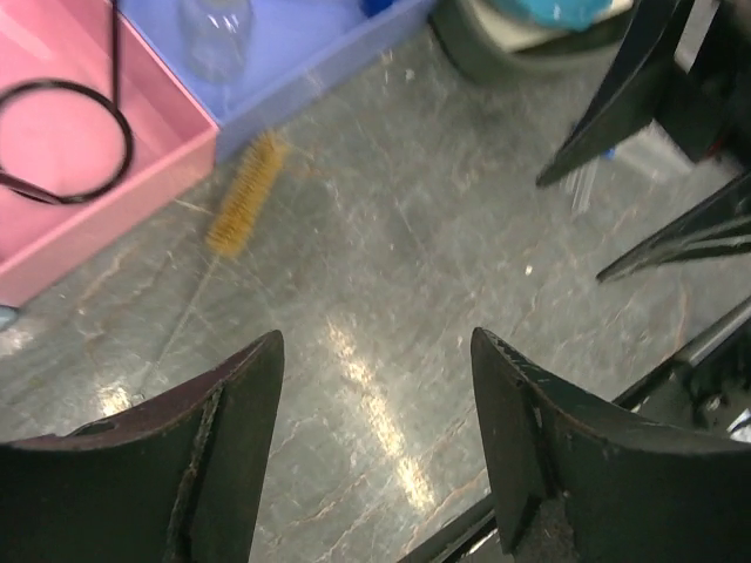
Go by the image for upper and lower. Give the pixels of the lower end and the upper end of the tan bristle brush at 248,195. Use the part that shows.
219,255 and 277,135
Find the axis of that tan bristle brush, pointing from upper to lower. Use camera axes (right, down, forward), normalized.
(-0.39, 0.91, -0.15)
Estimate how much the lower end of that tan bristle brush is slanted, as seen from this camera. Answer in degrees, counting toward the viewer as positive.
12
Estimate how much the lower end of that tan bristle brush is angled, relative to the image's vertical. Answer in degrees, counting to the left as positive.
26
